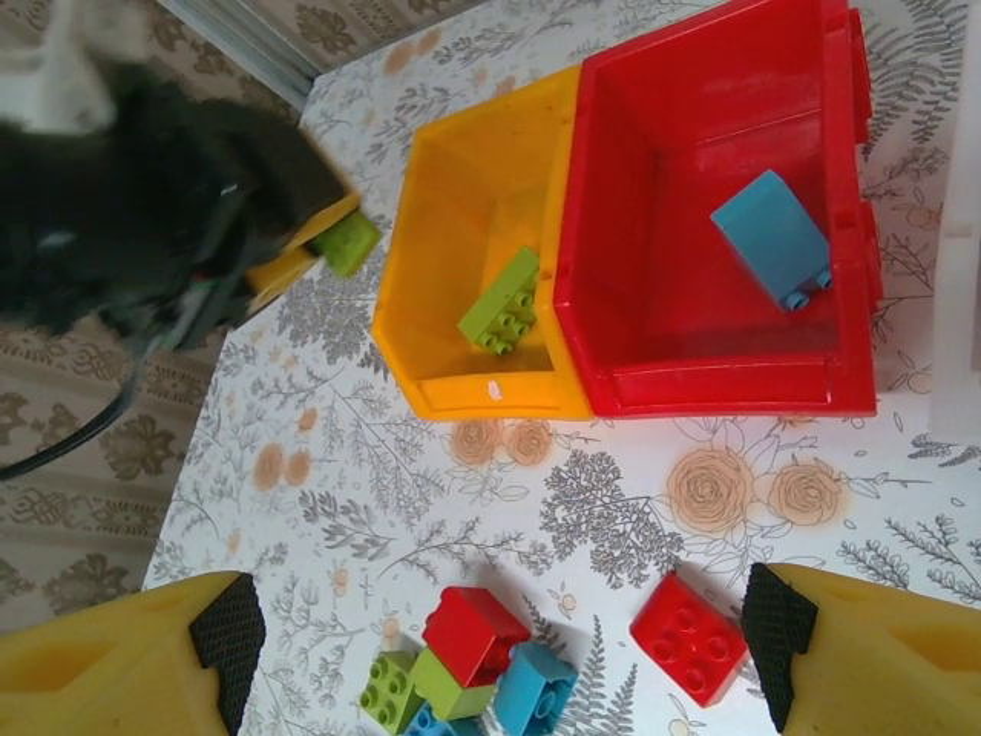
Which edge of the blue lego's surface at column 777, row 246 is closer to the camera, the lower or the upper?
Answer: Upper
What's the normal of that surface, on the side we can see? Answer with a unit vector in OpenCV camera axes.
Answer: (-0.30, 0.38, -0.87)
